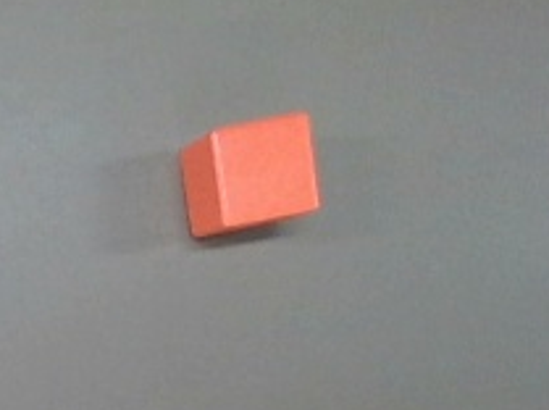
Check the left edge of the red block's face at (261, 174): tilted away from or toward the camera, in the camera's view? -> Toward.
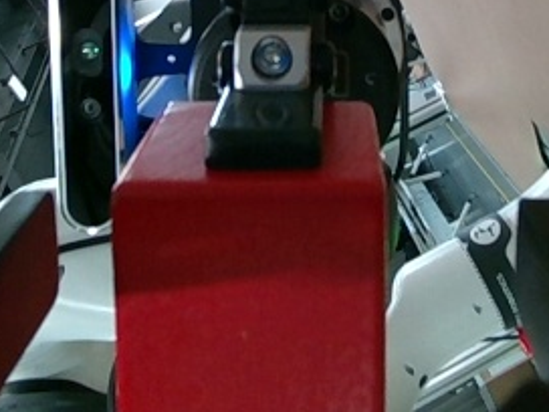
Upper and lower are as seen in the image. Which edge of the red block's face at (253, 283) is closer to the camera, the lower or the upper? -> Upper.
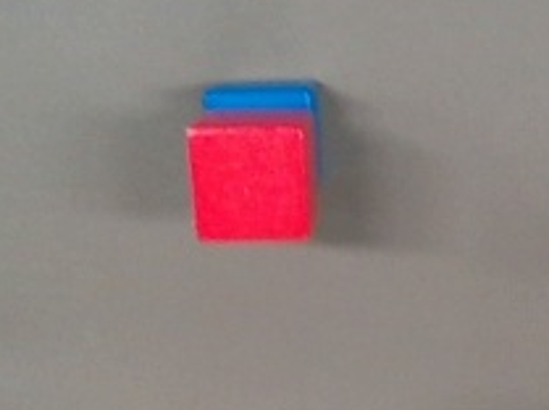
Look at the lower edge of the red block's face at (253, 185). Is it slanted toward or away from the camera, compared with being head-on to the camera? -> Away.
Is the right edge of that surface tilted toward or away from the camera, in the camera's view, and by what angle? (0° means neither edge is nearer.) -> Toward by 7°.
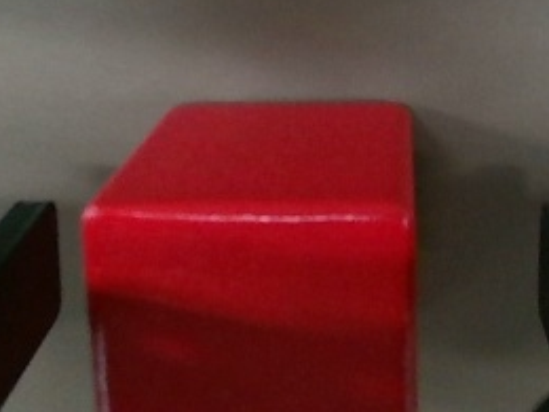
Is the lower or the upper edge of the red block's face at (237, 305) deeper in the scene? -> Lower.
